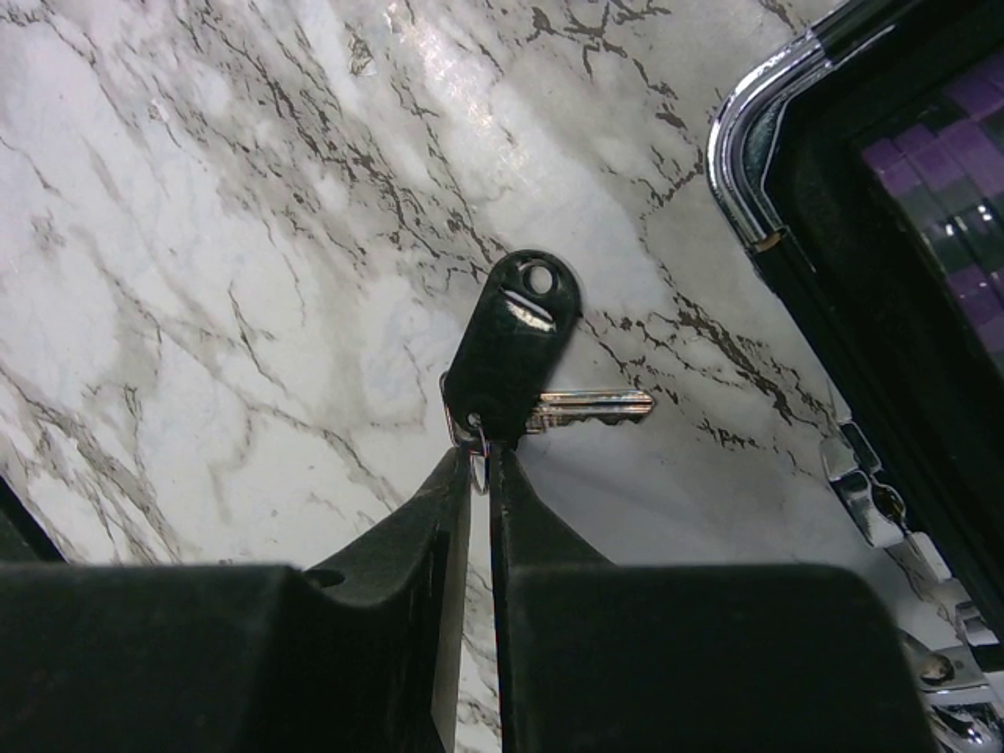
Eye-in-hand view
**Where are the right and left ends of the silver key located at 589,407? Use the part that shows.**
655,403 and 524,411

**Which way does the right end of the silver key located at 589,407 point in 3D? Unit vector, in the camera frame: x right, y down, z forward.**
[0.92, -0.08, -0.39]

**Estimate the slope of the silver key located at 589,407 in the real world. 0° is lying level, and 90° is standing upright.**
5°

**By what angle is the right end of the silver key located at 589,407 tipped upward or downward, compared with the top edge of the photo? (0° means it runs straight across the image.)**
up by 4°

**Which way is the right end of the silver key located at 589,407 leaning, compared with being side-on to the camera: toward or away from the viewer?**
toward

